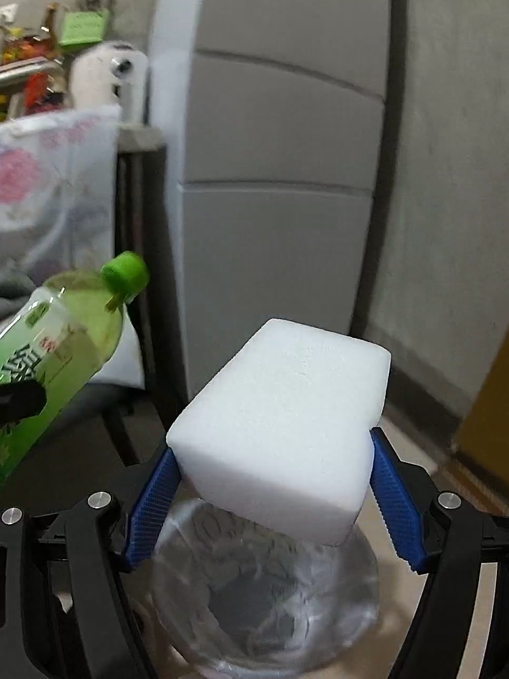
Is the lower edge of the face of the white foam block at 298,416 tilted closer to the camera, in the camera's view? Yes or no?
Yes.

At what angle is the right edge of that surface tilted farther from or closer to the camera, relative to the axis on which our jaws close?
5° farther.

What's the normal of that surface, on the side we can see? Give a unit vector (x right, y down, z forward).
(0.06, -0.85, -0.52)

